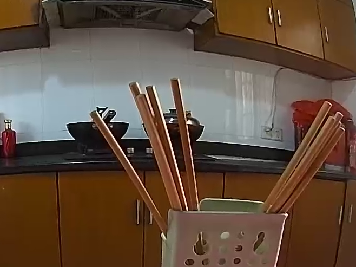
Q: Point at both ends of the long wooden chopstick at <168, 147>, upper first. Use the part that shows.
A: <148, 85> and <185, 209>
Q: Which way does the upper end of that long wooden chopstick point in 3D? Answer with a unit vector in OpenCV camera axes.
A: (-0.23, -0.89, -0.39)
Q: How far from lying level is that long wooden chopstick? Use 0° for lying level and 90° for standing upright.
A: 60°
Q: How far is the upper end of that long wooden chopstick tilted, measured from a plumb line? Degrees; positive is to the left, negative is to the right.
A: 18
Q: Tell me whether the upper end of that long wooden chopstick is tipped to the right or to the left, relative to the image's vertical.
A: left
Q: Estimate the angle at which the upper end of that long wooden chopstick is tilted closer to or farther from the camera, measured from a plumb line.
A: 26° closer
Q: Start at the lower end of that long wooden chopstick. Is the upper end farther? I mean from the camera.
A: no
